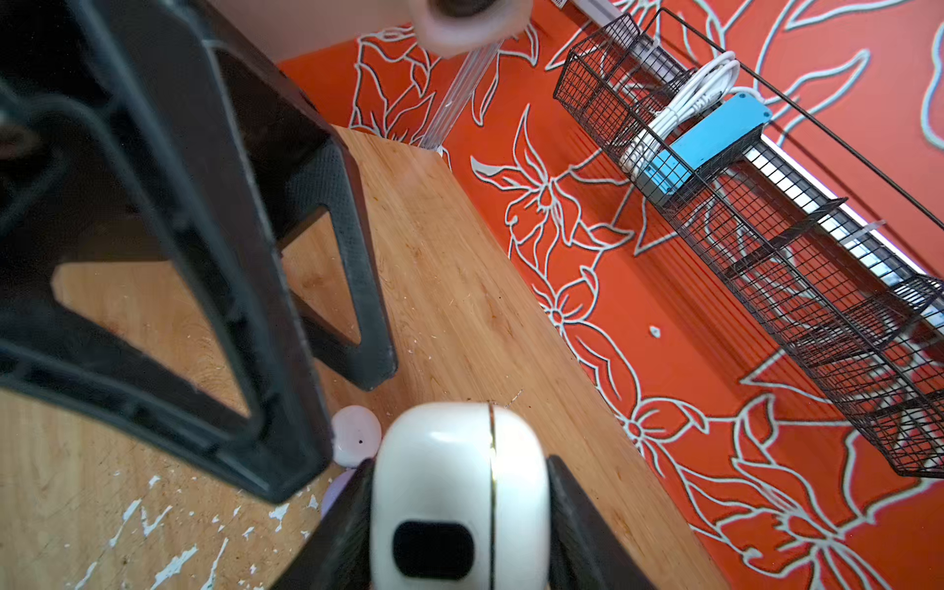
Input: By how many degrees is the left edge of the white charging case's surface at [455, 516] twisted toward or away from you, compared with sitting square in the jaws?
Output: Away from me by 1°.
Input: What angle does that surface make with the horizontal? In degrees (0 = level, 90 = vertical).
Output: 51°.
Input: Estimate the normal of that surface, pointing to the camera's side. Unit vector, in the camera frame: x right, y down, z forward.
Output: x=0.02, y=-0.08, z=-1.00
